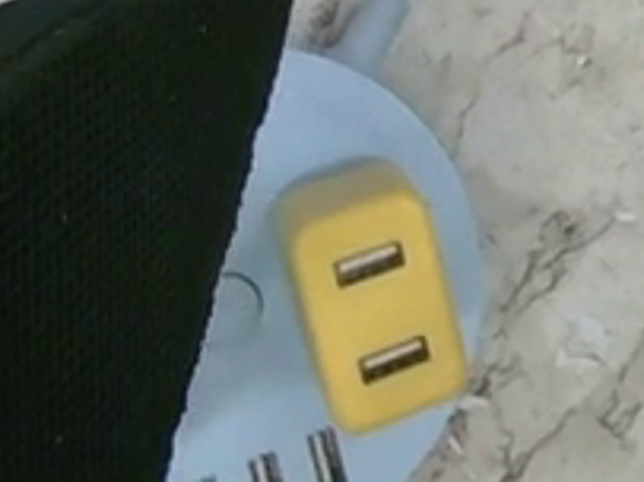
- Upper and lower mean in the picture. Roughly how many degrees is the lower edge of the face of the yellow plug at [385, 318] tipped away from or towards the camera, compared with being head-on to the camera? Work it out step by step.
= Normal (right, down, forward): x=0.09, y=0.20, z=-0.98
Result: Away from the camera by 14°.
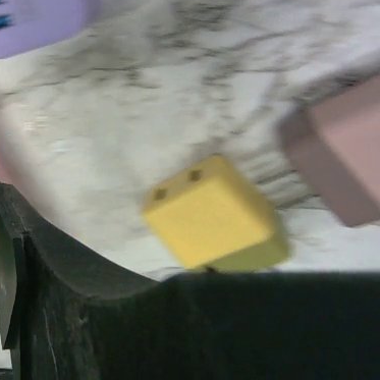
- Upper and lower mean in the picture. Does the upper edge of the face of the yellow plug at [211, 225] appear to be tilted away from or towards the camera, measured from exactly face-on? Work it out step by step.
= Normal (right, down, forward): x=-0.12, y=0.45, z=-0.88
Result: Towards the camera.
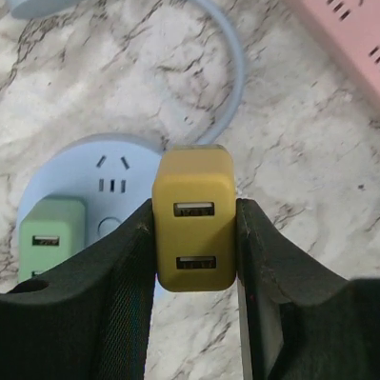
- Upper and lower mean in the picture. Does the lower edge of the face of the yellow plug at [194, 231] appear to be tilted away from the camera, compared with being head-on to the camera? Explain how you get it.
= Normal (right, down, forward): x=-0.07, y=0.25, z=-0.96
Result: Yes.
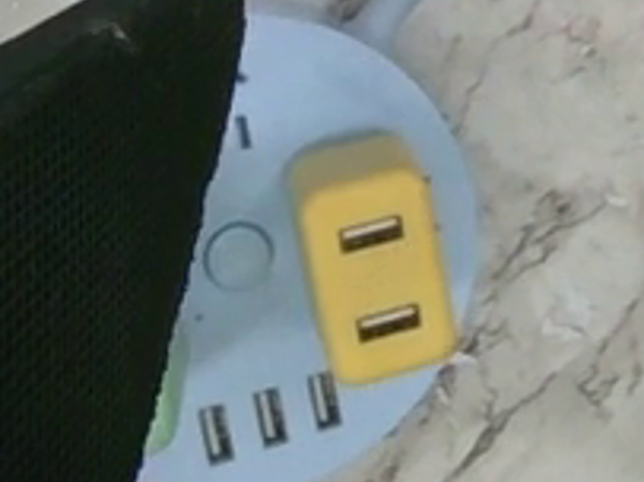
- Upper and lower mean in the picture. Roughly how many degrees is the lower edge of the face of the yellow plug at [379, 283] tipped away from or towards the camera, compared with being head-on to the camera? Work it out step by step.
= Normal (right, down, forward): x=0.05, y=0.26, z=-0.96
Result: Away from the camera by 17°.
